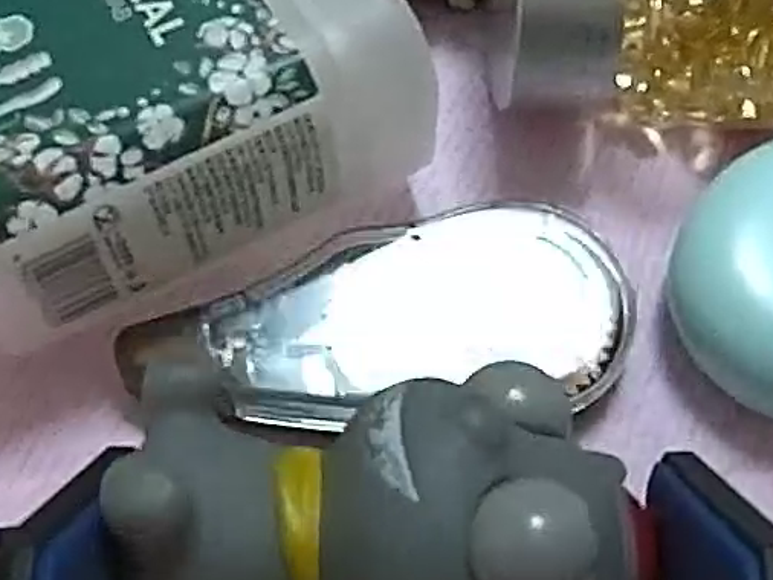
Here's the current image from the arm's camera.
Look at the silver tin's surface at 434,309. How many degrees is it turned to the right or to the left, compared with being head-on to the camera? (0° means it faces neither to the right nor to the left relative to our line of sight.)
To the right by 8°.

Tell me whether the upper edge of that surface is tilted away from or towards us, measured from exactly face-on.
Away from us.

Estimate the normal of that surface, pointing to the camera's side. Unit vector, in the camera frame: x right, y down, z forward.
x=0.09, y=-0.52, z=-0.85

